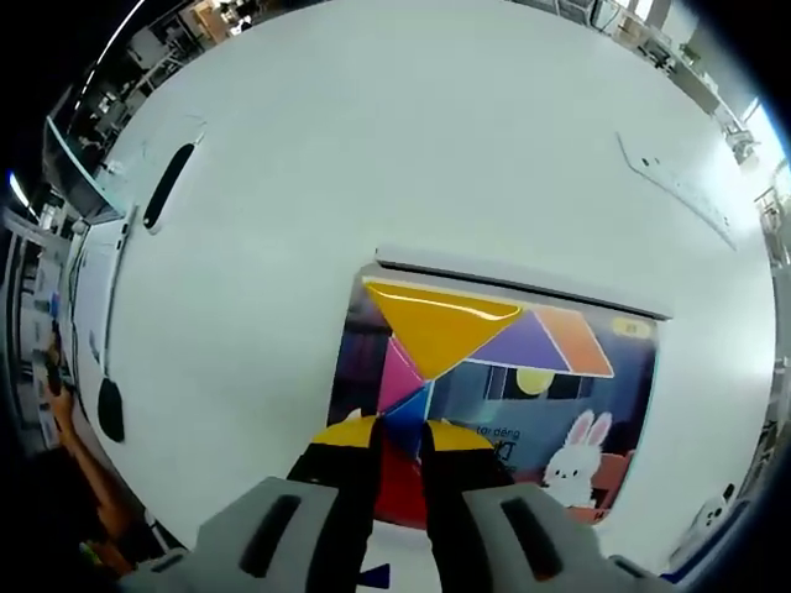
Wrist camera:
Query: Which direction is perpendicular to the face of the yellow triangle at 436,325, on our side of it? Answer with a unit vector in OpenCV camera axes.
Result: (-0.16, -0.19, -0.97)
